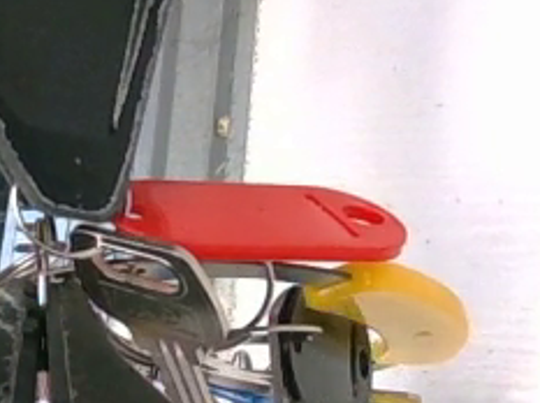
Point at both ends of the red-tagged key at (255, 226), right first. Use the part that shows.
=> (404, 236) and (115, 215)
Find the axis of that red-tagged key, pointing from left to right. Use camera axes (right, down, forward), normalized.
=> [0.83, 0.07, 0.56]
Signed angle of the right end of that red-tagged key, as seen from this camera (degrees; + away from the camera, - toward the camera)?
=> 34
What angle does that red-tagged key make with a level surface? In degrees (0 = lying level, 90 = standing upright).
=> 51 deg
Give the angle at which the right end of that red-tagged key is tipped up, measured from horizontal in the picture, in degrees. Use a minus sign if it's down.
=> -4
